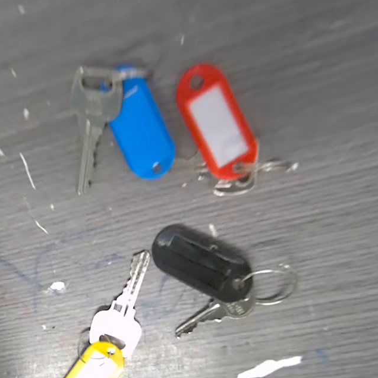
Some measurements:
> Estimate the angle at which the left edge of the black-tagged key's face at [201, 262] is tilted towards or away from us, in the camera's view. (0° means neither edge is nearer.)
towards by 4 degrees
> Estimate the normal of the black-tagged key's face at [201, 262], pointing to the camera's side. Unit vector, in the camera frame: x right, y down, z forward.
x=0.04, y=-0.14, z=-0.99
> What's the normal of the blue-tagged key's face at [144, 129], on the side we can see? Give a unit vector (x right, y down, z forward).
x=-0.03, y=0.04, z=-1.00
